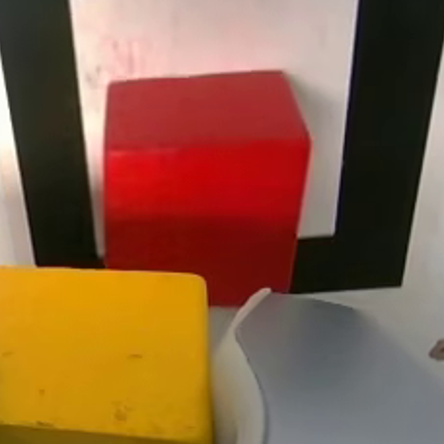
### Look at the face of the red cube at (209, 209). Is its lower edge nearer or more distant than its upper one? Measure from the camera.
more distant

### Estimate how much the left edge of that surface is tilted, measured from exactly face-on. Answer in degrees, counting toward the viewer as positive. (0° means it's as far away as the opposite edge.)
4

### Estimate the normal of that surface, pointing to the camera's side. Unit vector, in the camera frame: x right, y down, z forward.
x=0.08, y=0.47, z=-0.88

